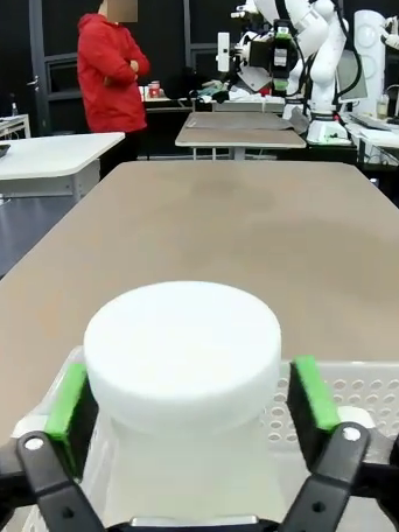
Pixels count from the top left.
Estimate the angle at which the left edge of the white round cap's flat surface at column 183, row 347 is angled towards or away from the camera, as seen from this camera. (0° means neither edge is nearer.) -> 4° away from the camera
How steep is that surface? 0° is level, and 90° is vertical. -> 5°
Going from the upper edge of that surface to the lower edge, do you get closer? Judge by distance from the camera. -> yes
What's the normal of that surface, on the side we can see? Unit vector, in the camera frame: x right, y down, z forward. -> [-0.03, -0.86, -0.52]
